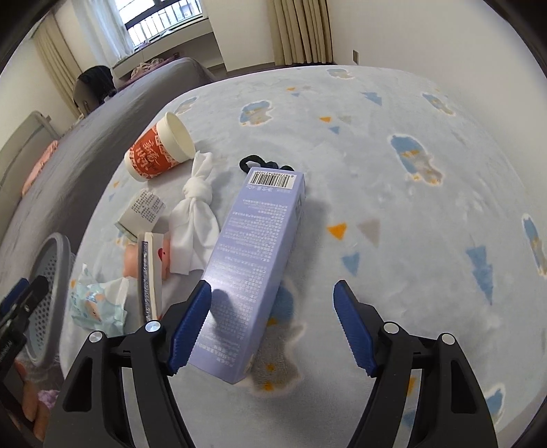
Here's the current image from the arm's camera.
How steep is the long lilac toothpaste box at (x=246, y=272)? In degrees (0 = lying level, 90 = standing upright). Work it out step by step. Ends: upper (x=278, y=165); lower (x=218, y=379)
Axis, lower to upper (right, down, forward): (0.23, -0.86, 0.46)
Up: (-0.18, -0.53, -0.83)
Result: 2°
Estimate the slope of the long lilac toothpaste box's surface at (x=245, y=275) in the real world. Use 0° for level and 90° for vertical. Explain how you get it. Normal (right, down, forward): (-0.17, -0.50, -0.85)
Up: (-0.18, -0.53, -0.83)
Result: 2°
